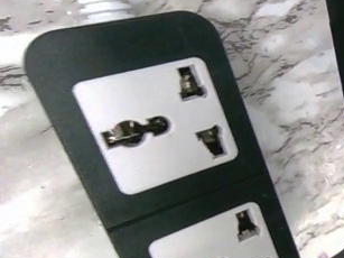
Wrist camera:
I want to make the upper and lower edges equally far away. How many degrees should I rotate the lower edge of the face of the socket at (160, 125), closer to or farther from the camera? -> Turn it closer to the camera by 2°.
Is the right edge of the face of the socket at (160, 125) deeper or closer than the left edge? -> Deeper.
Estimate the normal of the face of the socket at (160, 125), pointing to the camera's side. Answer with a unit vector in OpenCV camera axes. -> [0.17, 0.05, -0.98]
